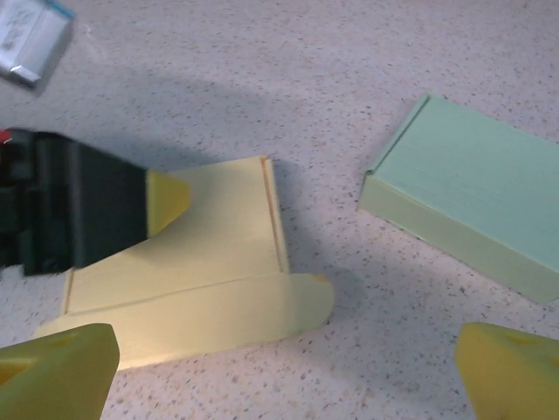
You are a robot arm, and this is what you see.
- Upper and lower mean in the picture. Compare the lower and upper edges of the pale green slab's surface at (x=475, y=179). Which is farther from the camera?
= Upper.
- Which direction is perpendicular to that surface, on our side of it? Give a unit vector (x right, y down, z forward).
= (-0.10, -0.50, -0.86)
